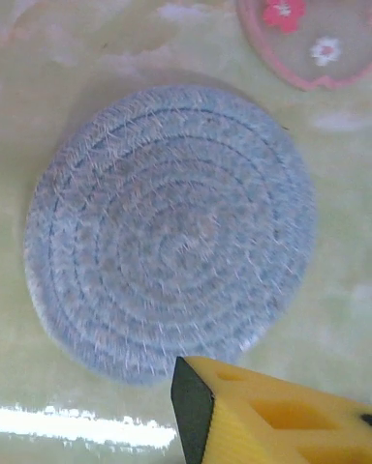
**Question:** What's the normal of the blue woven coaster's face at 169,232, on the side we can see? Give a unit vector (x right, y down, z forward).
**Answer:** x=0.41, y=0.17, z=-0.90

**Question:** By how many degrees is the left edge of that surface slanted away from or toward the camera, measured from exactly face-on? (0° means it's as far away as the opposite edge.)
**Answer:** toward the camera by 22 degrees

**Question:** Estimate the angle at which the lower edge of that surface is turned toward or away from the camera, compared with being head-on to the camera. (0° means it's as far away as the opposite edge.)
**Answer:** away from the camera by 10 degrees

